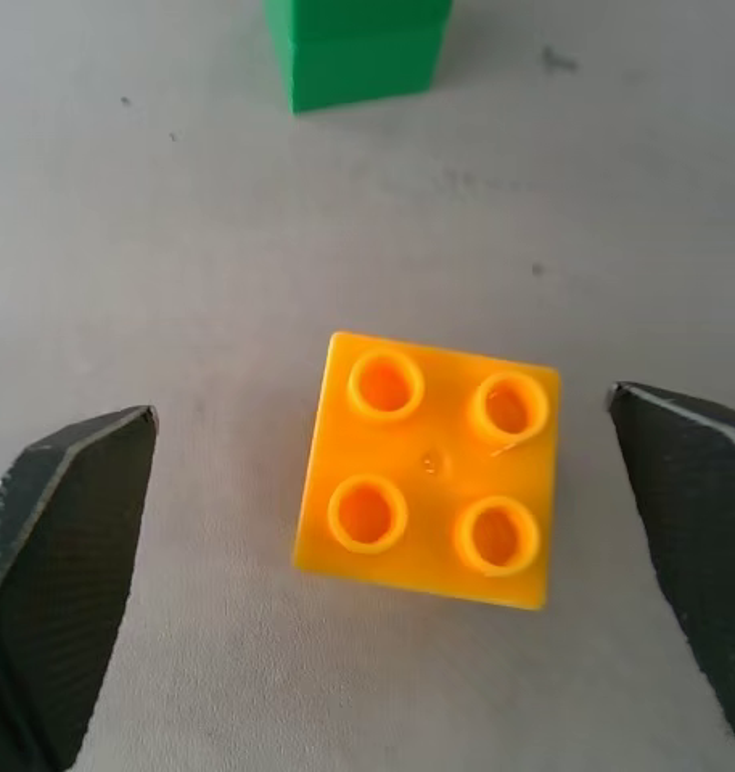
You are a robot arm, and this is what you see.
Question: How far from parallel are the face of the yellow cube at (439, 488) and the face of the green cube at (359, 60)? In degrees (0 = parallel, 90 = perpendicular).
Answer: 84 degrees

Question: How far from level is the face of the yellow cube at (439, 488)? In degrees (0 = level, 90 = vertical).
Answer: 2 degrees

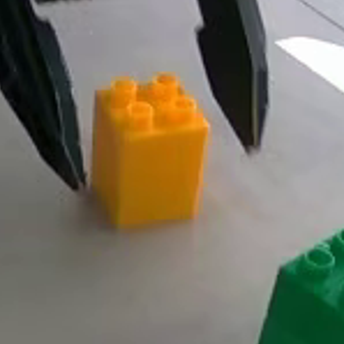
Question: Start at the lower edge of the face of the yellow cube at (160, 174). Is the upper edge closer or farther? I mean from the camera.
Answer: closer

